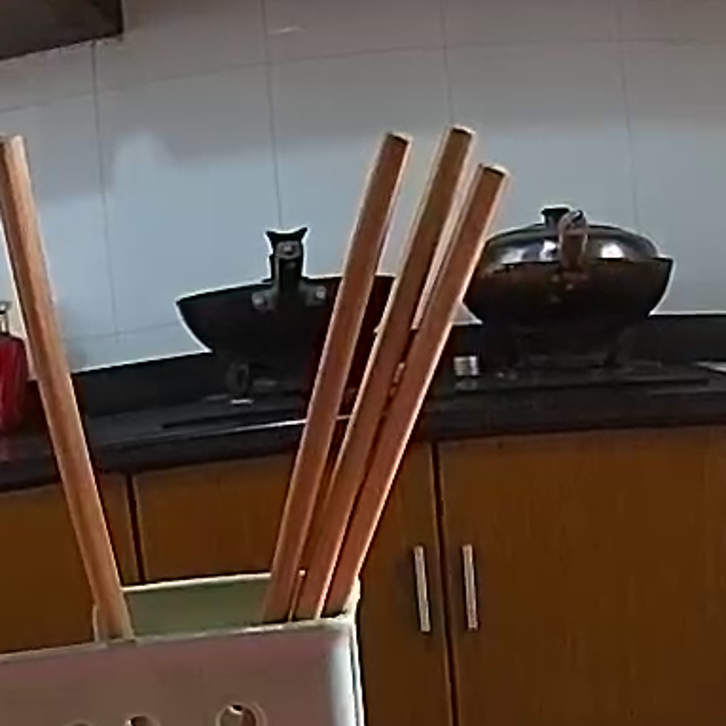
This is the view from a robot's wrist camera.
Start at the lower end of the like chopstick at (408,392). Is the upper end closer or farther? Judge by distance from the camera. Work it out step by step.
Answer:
Ends: upper (495,166); lower (325,623)
Axis, lower to upper (right, down, forward): [0.30, -0.90, -0.31]
Result: Closer.
